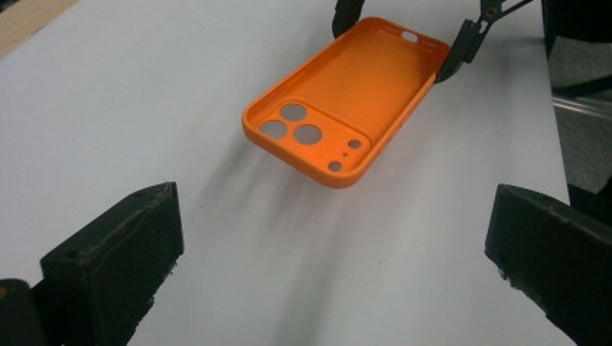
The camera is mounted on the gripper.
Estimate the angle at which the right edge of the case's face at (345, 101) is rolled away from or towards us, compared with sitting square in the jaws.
4° away.
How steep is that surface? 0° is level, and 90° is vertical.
4°.
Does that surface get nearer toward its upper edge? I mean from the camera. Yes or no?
No.
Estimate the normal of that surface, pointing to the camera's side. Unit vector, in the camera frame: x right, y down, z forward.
(0.06, -0.59, -0.81)
